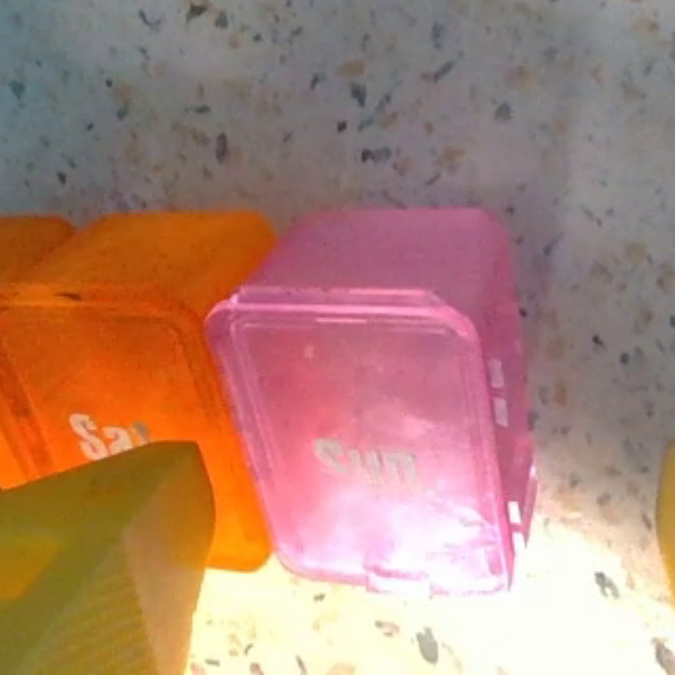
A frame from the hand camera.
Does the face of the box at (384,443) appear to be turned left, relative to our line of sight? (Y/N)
Y
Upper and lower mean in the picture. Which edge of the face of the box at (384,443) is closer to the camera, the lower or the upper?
Upper
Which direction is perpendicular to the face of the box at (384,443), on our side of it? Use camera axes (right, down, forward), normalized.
(-0.29, 0.53, -0.80)
